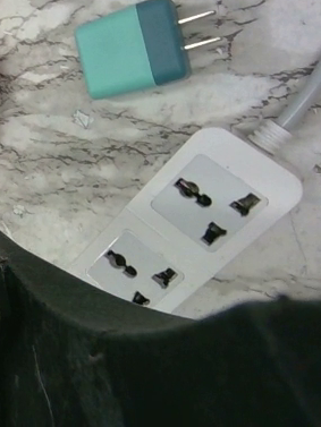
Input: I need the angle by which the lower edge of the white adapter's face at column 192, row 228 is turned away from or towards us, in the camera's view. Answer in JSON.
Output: {"direction": "away", "degrees": 13}
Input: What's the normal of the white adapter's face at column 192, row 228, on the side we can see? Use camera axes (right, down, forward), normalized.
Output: [-0.15, 0.19, -0.97]
